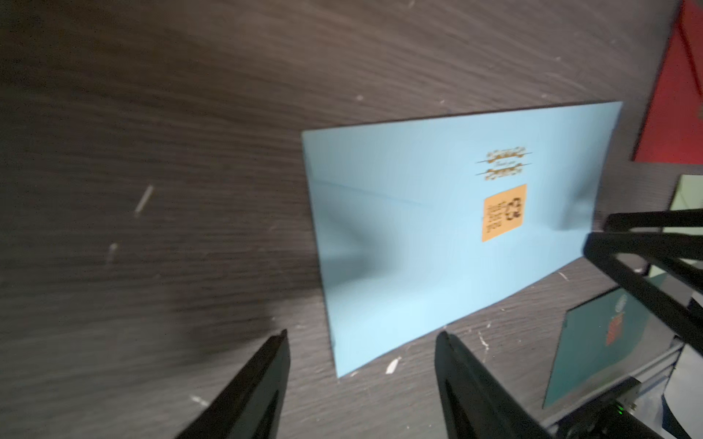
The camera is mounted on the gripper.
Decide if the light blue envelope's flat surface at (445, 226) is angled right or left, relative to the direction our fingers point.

right

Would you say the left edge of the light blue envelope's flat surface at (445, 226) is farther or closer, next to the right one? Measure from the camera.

closer

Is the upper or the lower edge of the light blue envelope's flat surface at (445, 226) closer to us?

upper

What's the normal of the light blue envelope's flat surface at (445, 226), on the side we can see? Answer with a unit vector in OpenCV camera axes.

x=0.39, y=0.28, z=-0.88

